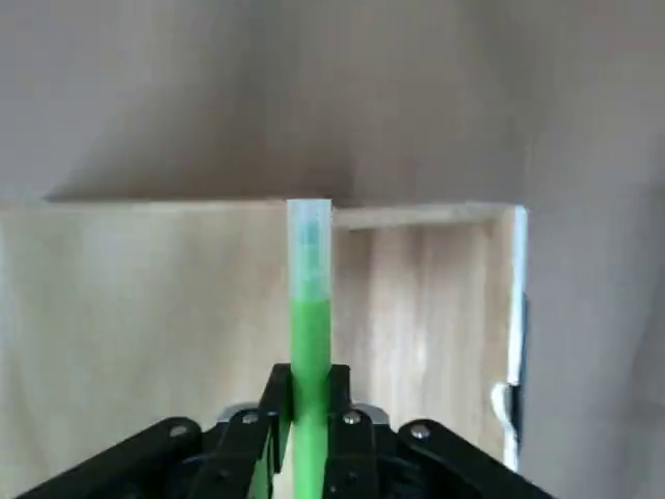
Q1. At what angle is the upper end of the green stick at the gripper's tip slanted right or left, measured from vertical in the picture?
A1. 0°

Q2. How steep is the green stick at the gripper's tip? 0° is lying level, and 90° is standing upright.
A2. 9°

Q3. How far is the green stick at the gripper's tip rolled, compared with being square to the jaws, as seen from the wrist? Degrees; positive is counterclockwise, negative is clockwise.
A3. 0

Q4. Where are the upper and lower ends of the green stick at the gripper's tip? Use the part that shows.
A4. column 309, row 200 and column 310, row 498

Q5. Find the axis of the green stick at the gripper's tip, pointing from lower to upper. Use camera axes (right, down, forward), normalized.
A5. [0.00, -1.00, 0.01]

